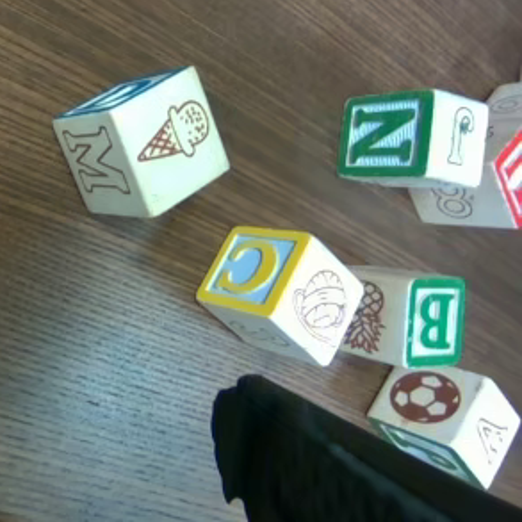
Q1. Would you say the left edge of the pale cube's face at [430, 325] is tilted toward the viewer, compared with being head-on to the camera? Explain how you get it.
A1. Normal (right, down, forward): x=0.73, y=0.11, z=-0.68
Result: Yes.

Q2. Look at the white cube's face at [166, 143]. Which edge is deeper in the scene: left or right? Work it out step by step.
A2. Normal (right, down, forward): x=0.75, y=0.11, z=-0.65
Result: The right edge.

